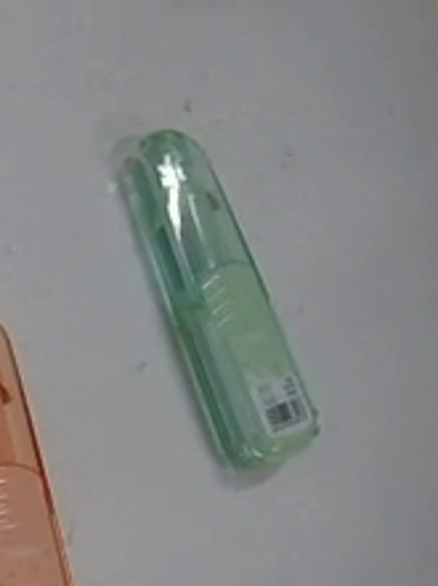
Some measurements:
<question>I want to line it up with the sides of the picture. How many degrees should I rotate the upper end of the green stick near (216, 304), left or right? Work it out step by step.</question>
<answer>Ends: upper (143, 134); lower (284, 464)
Result: Turn it right by 23°.</answer>
